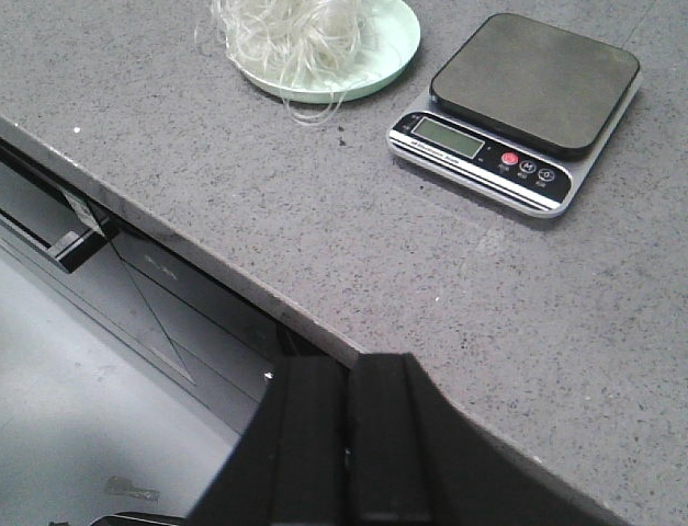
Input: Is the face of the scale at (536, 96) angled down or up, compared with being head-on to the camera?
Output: Up
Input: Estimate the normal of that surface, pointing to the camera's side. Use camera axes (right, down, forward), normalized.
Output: x=-0.01, y=-0.56, z=-0.83
